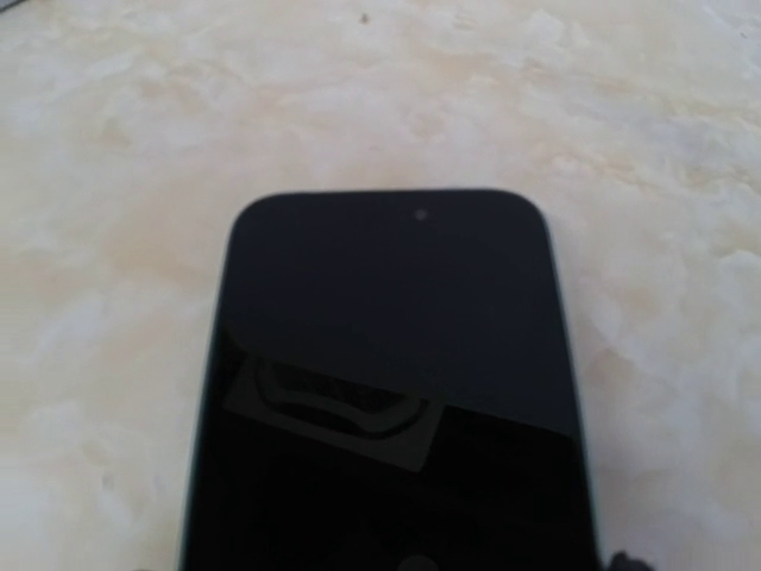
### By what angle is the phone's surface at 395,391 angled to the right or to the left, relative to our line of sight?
left by 2 degrees

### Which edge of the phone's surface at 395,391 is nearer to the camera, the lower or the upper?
lower

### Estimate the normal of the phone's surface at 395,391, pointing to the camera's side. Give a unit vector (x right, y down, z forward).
[-0.05, -0.55, -0.83]

